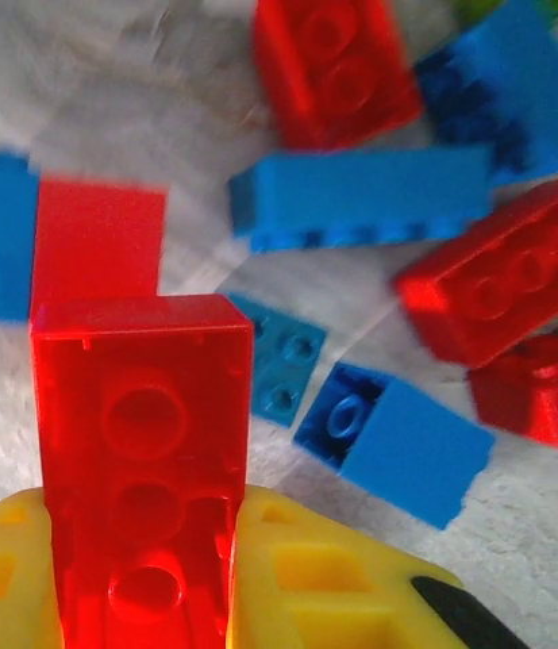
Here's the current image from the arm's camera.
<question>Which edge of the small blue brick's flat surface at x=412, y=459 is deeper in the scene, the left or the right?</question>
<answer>right</answer>
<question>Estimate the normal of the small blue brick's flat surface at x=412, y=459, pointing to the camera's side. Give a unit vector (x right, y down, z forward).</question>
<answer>x=0.35, y=0.06, z=-0.93</answer>
